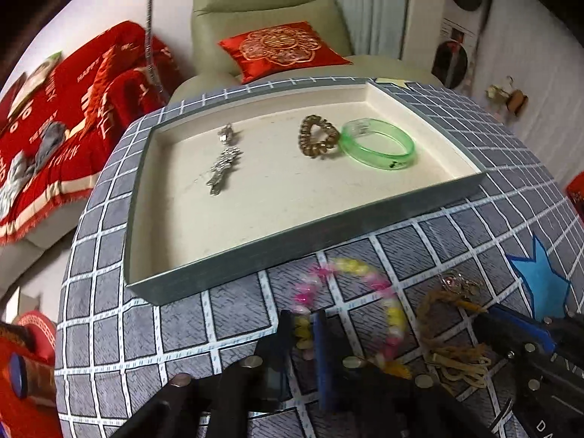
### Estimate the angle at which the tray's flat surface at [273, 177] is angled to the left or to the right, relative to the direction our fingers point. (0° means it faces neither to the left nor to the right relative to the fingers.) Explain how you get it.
Normal (right, down, forward): x=-0.05, y=-0.63, z=-0.78
Fingers: x=0.04, y=-0.10, z=0.99
Result: left by 2°

